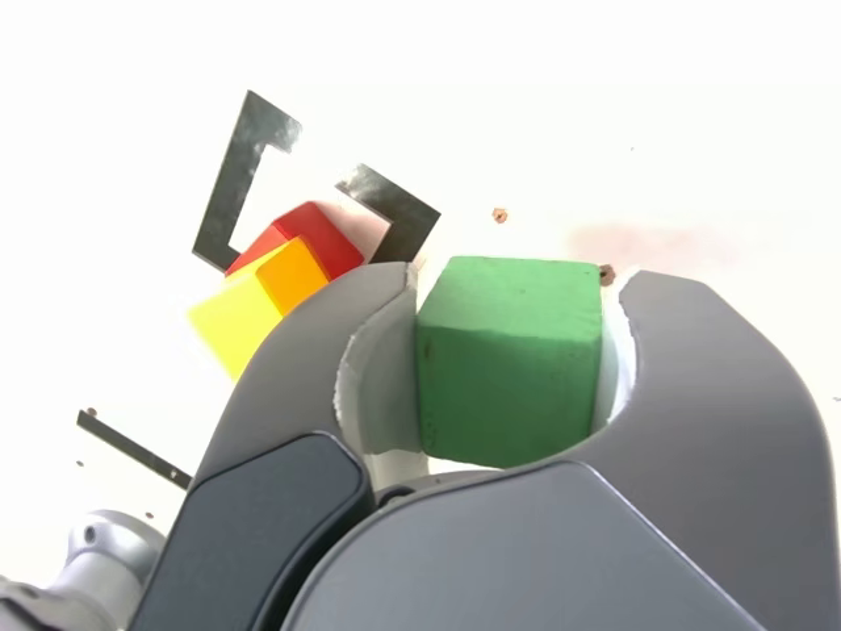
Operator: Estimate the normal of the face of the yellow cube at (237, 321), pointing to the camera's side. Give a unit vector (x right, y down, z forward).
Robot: [-0.25, 0.41, -0.88]
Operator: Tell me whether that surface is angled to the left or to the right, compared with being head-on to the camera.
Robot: Left
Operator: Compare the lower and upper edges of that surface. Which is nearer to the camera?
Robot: Upper
